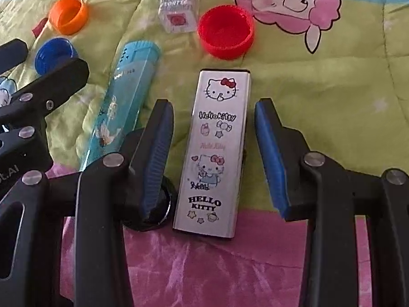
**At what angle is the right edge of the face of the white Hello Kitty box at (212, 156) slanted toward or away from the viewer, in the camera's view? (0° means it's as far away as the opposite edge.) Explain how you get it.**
Normal (right, down, forward): x=-0.23, y=-0.21, z=-0.95
Result: 12 deg toward

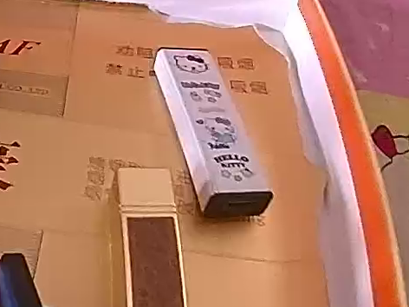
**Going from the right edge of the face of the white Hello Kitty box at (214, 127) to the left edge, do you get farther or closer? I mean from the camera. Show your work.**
Normal (right, down, forward): x=0.27, y=-0.67, z=-0.69
Result: closer

